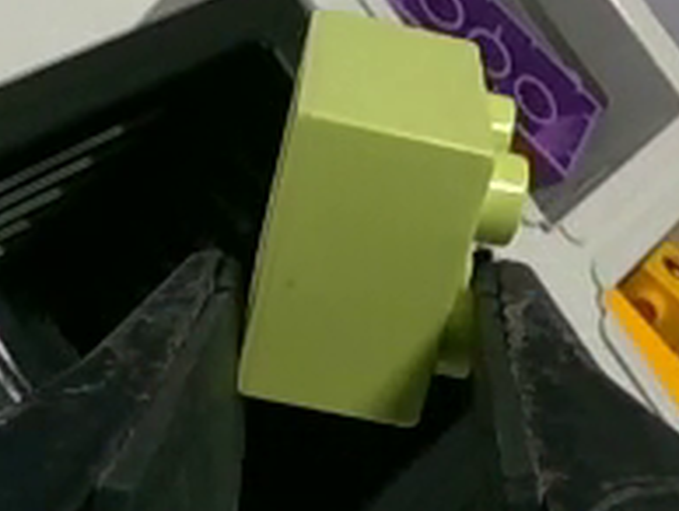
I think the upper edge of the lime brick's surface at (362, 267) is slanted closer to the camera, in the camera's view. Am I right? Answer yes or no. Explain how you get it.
Normal (right, down, forward): x=-0.02, y=0.48, z=-0.88
Result: Yes.
